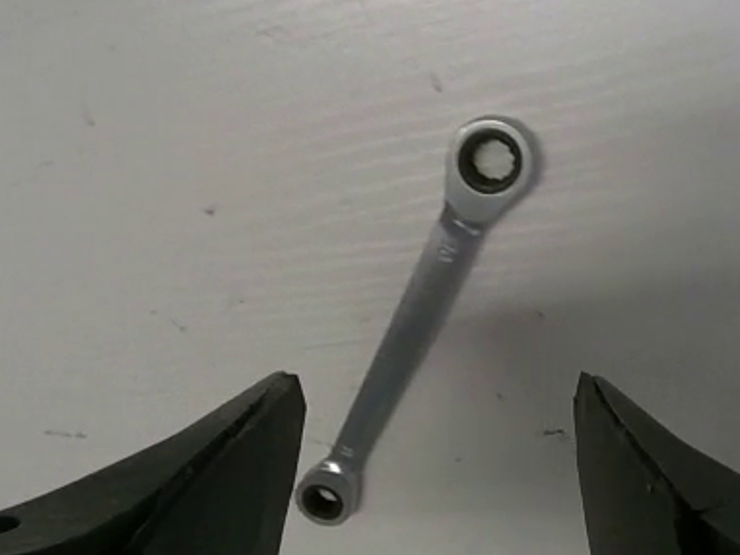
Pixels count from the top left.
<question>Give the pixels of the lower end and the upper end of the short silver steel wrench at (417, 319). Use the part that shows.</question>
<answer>(316, 523) and (516, 120)</answer>
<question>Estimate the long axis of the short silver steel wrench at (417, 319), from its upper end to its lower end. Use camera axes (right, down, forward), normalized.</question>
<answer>(-0.37, 0.82, 0.44)</answer>
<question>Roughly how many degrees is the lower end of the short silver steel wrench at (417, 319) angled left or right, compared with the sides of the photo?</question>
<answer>26° left.</answer>
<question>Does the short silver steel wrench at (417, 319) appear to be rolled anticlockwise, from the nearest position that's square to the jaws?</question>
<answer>No.</answer>
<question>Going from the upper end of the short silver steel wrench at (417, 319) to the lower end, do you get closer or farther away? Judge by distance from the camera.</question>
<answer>Farther away.</answer>
